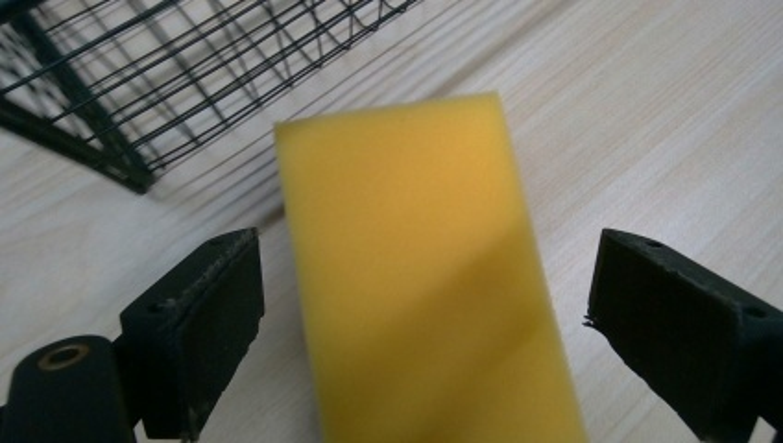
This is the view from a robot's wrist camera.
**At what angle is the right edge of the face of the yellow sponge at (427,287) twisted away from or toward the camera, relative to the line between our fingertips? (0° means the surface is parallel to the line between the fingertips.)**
away by 4°

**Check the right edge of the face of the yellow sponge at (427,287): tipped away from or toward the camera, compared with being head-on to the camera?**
away

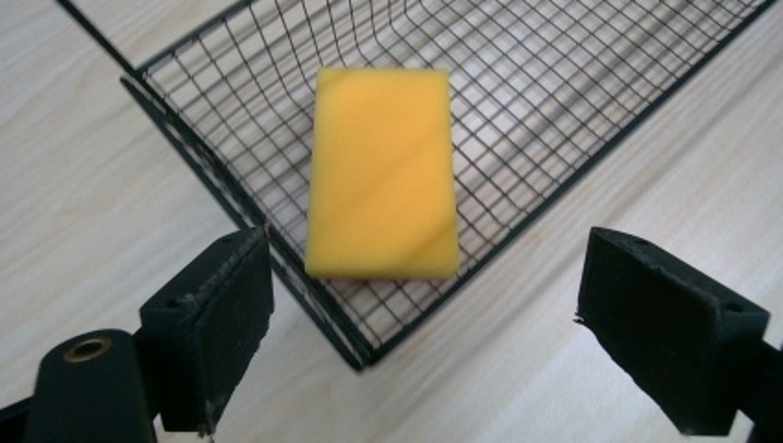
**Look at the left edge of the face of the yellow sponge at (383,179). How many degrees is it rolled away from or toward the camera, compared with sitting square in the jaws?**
toward by 1°

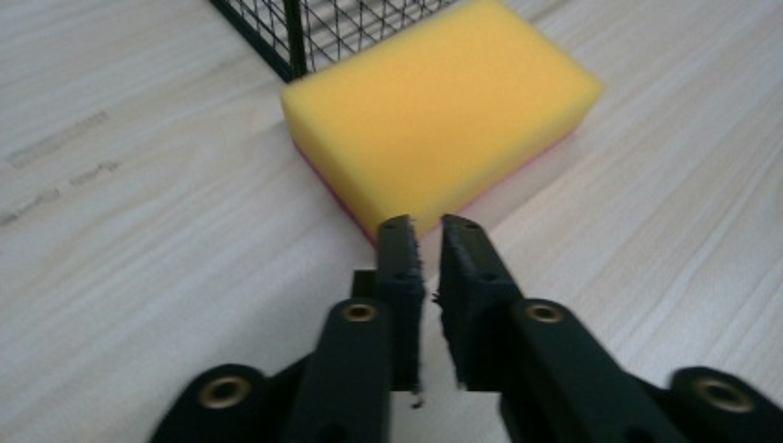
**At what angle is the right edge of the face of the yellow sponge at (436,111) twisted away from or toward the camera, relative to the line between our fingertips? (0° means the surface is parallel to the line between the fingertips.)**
away by 4°

